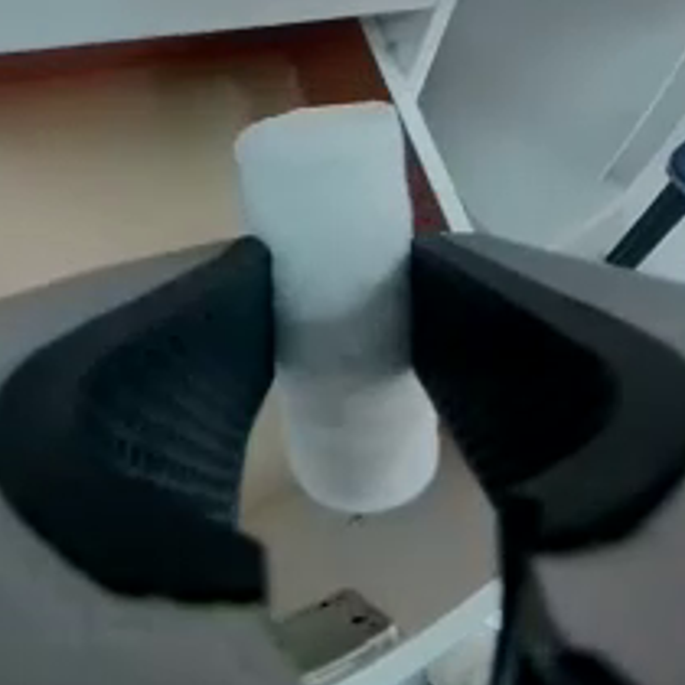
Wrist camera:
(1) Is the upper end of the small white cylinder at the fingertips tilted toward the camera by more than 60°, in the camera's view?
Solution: no
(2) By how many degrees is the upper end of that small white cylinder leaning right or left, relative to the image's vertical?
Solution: 6° left
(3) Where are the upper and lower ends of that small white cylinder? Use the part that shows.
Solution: x=320, y=106 and x=366, y=515
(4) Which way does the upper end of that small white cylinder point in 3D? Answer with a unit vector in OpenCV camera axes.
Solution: (-0.09, -0.76, -0.64)
